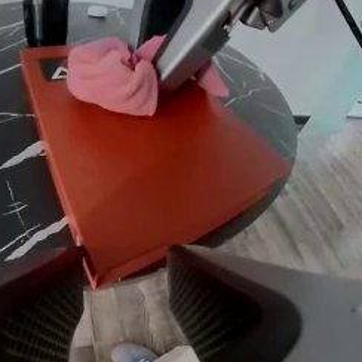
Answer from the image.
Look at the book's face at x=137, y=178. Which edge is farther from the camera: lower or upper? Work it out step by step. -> Normal (right, down, forward): x=0.32, y=-0.59, z=-0.74
Result: The upper edge
